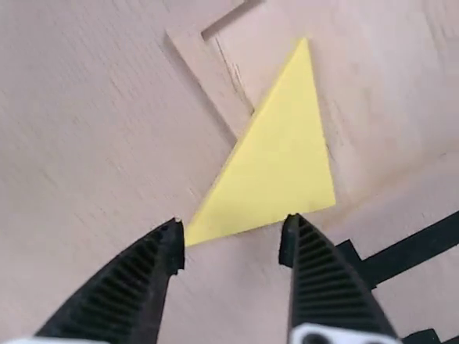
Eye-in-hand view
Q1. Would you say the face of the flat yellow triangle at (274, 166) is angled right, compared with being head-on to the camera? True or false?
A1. True

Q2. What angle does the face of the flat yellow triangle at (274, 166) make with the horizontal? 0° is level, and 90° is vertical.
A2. 1 degree

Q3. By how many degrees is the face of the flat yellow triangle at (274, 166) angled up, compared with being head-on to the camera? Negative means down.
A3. -20

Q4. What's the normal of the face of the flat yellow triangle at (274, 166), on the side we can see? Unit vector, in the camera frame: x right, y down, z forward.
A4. x=0.07, y=0.36, z=-0.93

